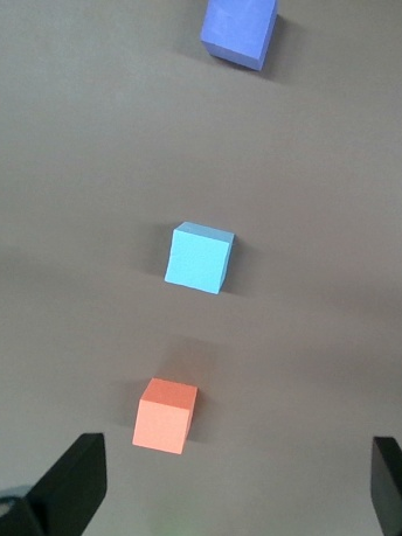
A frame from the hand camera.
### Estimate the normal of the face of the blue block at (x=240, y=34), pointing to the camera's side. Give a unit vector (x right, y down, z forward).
(-0.15, 0.27, -0.95)

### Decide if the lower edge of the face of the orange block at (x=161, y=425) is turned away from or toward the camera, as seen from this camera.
Away

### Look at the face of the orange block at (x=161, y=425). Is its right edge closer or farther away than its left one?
Closer

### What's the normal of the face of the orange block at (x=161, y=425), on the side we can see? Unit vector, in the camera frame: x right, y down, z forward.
(-0.13, 0.17, -0.98)

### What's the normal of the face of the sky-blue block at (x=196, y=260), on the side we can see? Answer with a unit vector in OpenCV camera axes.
(-0.17, 0.21, -0.96)

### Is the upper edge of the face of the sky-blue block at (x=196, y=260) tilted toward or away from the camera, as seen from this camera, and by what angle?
11 degrees toward

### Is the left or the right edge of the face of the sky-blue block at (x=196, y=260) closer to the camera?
Right

